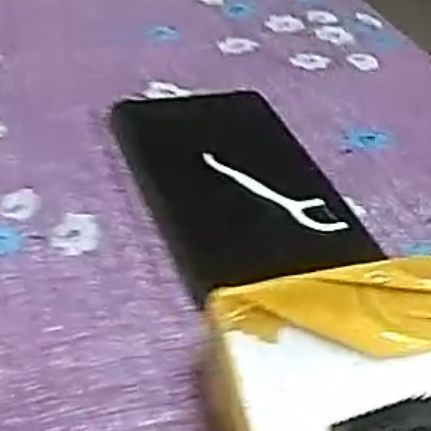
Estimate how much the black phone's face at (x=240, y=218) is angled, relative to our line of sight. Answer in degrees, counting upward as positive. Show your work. Normal (right, down, forward): [0.03, -0.84, -0.55]
Result: 57
